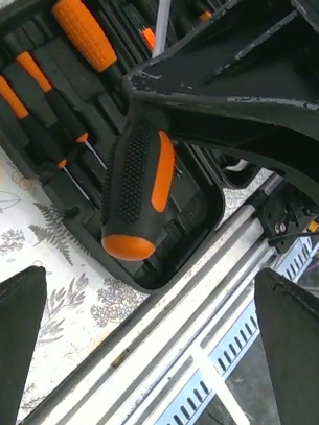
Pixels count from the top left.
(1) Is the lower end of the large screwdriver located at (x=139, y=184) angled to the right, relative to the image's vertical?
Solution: Nope
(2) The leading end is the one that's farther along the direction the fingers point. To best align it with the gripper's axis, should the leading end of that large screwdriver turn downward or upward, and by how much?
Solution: Turn it 22 deg downward
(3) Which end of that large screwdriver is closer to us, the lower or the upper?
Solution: The lower end
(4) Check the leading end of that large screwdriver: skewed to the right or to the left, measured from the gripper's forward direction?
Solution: To the right
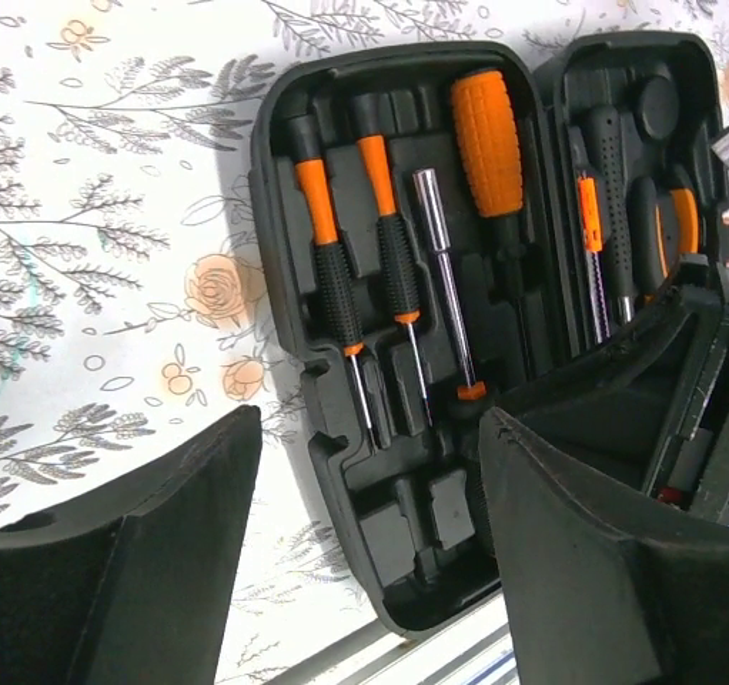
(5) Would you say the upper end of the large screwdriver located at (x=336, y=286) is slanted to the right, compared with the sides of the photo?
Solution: Nope
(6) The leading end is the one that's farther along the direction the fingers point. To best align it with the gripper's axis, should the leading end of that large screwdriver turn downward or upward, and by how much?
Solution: Turn it 52 deg downward
